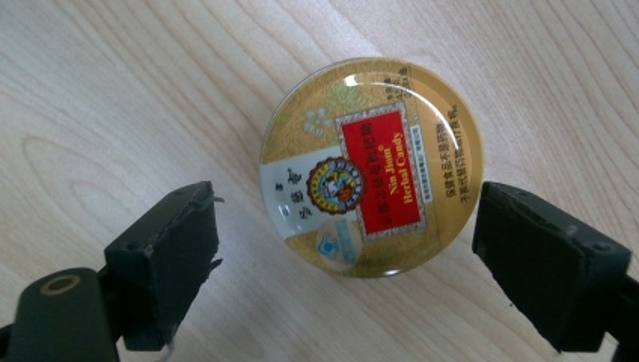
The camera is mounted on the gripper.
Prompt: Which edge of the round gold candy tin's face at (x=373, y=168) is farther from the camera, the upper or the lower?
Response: The lower edge.

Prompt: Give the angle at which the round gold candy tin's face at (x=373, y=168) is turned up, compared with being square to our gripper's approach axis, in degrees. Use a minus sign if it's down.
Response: 4

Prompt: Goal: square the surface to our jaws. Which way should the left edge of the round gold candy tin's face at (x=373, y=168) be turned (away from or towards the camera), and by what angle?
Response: Turn it away from the camera by 1°.

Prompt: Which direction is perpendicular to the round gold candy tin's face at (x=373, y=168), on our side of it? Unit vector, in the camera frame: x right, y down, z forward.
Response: (0.02, 0.24, -0.97)

